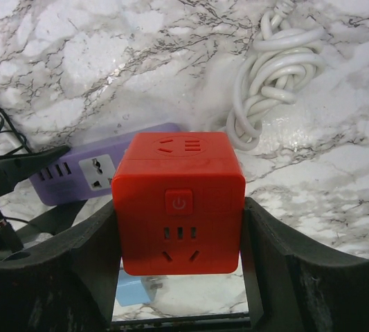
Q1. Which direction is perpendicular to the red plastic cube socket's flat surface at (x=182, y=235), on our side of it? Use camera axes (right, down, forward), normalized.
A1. (0.01, 0.38, -0.92)

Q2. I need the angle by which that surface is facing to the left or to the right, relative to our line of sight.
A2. 0°

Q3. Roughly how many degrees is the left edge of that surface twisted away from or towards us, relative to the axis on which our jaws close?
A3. 3° towards us

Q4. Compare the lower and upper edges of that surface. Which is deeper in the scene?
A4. the lower edge

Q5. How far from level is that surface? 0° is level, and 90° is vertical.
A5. 10°

